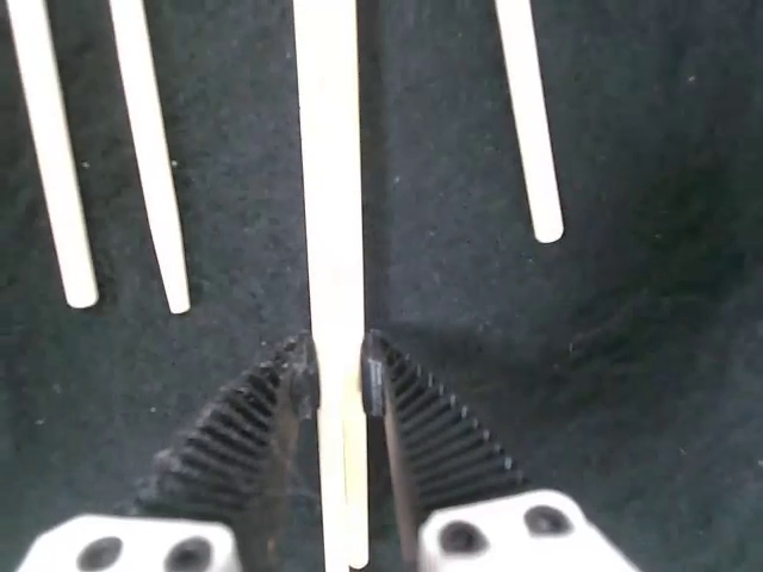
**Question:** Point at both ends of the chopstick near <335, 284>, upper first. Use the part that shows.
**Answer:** <326, 0> and <344, 570>

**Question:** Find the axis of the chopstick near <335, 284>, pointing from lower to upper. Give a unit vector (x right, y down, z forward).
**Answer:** [-0.01, -0.97, -0.23]

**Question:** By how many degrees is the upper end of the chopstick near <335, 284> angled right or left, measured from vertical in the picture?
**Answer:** Left by 2°.

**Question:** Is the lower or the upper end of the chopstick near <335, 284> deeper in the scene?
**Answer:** The lower end.

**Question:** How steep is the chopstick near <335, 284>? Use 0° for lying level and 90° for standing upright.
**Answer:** 5°.

